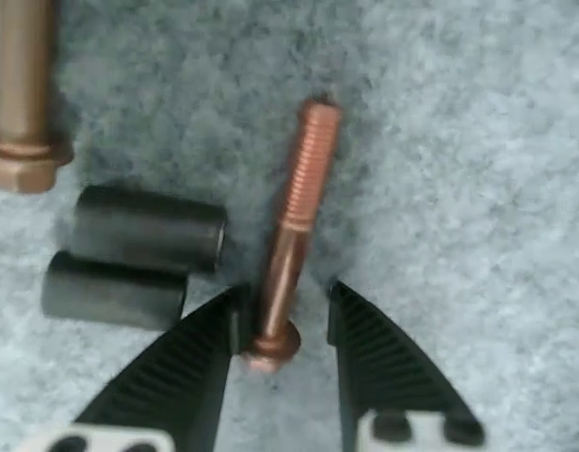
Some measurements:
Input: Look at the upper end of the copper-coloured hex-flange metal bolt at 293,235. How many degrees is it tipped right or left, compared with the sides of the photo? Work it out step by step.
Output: Ends: upper 323,101; lower 262,370
Result: 13 degrees right
